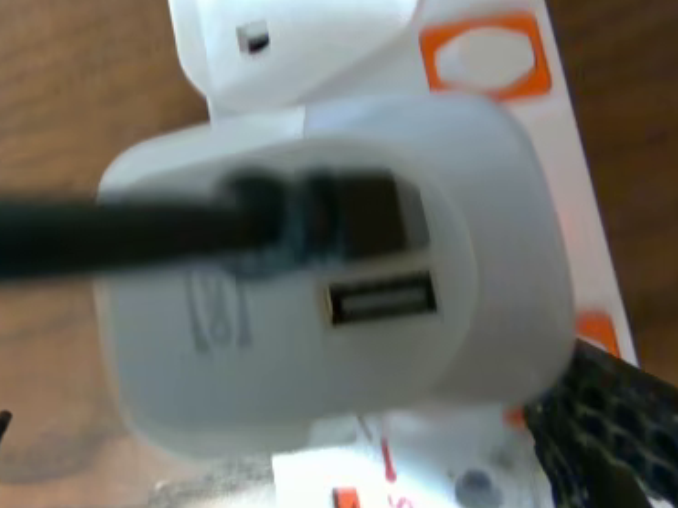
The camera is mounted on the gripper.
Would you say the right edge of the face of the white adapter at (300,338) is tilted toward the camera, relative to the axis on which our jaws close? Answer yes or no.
Yes.
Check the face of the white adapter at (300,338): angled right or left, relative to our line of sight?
Left.
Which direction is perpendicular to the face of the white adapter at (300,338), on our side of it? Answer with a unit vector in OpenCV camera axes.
x=-0.15, y=0.06, z=-0.99
